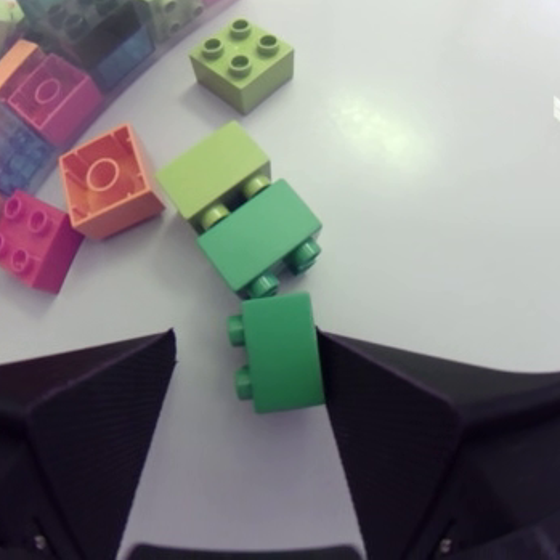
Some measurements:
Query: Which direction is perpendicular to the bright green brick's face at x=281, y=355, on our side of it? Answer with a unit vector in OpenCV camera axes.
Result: [0.06, -0.07, -1.00]
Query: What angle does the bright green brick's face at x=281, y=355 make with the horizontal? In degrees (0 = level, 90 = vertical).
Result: 5°
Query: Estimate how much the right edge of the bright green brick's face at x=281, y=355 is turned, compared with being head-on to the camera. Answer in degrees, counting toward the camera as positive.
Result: -4
